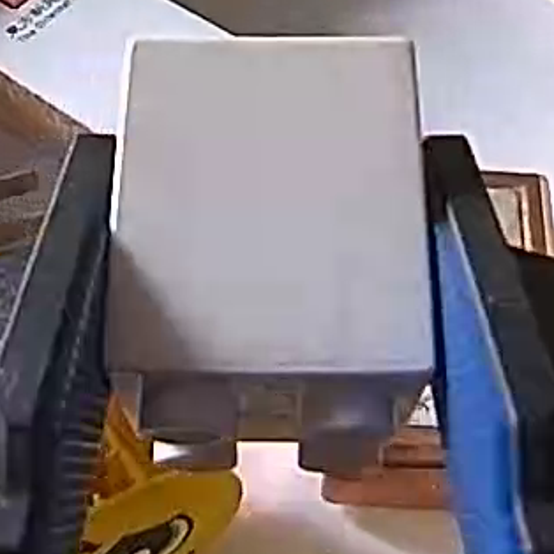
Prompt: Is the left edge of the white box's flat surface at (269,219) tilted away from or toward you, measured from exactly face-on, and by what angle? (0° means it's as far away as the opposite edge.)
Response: Away by 2 deg

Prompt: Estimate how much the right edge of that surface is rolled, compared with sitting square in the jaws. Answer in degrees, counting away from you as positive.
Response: -3

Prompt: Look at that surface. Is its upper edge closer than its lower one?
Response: No

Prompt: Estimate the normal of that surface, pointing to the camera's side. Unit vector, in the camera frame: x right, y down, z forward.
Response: x=-0.03, y=-0.28, z=-0.96

